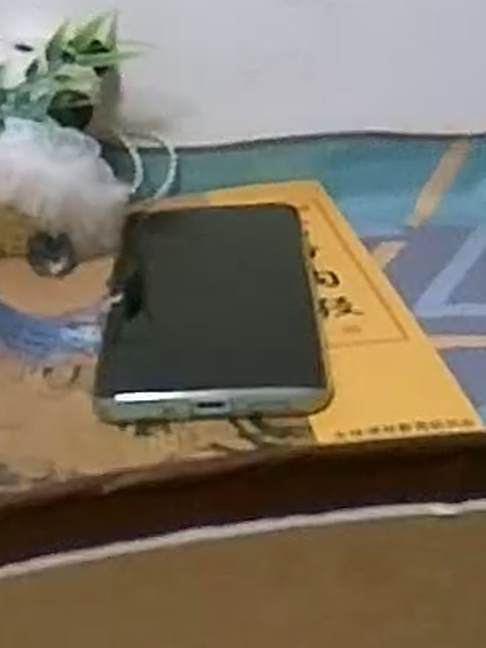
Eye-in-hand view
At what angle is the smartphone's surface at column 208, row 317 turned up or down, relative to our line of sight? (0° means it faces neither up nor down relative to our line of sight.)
up by 64 degrees
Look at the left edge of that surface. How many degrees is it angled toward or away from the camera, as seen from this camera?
away from the camera by 2 degrees
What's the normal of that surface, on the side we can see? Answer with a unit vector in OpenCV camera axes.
(0.01, -0.90, -0.44)
